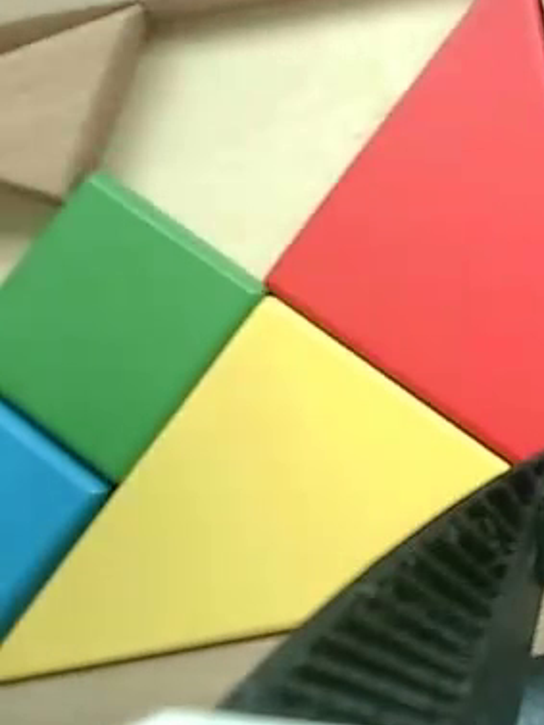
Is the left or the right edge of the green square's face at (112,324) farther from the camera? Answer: Left
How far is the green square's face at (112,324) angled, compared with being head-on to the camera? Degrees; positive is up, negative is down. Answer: 9
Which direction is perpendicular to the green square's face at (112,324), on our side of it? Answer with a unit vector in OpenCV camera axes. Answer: x=-0.40, y=-0.09, z=-0.91
